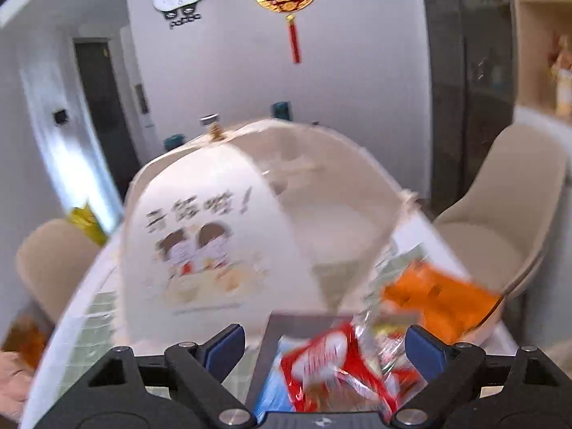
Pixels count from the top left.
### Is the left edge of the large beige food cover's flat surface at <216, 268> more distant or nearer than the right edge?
More distant

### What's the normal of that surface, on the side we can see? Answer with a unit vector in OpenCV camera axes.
[-0.14, -0.09, -0.99]

